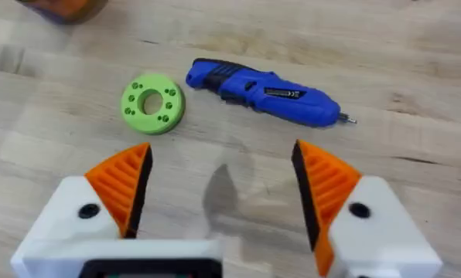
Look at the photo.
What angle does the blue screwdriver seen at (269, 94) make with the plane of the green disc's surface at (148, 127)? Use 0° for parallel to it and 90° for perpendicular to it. 2 degrees
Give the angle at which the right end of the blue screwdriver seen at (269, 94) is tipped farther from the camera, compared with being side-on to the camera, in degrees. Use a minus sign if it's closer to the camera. -7
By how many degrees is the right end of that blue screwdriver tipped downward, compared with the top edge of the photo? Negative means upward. 19
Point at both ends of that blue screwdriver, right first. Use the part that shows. (356, 123) and (189, 67)
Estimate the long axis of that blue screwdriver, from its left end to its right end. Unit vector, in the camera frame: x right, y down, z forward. (0.92, 0.36, -0.18)
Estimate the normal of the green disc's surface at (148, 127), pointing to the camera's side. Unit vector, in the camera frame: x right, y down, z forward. (-0.10, -0.17, -0.98)
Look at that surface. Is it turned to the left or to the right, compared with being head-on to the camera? to the left
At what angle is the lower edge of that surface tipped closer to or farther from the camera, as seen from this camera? closer to the camera by 13 degrees
